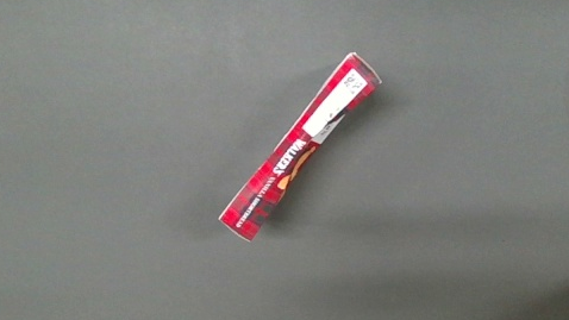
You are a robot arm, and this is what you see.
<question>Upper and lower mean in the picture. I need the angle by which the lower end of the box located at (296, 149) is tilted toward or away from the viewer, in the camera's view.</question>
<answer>Away by 8°.</answer>
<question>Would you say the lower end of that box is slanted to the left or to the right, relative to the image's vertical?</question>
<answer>Left.</answer>
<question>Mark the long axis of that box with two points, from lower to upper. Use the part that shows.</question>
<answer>(231, 230) and (366, 62)</answer>
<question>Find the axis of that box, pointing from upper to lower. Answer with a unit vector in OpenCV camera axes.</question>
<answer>(-0.62, 0.77, 0.17)</answer>
